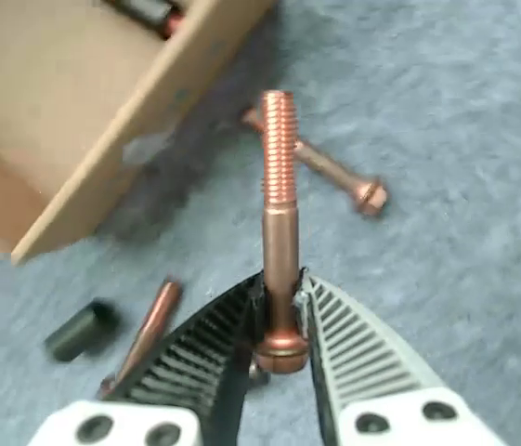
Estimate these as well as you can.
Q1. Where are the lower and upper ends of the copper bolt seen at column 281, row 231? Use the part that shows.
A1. column 282, row 373 and column 279, row 91

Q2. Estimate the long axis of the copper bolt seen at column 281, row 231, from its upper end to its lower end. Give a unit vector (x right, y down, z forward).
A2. x=0.01, y=1.00, z=0.06

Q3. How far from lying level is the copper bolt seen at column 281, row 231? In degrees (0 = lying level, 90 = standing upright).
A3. 7°

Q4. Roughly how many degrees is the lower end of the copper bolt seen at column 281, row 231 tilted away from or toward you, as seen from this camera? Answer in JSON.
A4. {"direction": "away", "degrees": 5}

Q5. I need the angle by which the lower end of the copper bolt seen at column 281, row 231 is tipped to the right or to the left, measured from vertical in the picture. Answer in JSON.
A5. {"direction": "right", "degrees": 1}

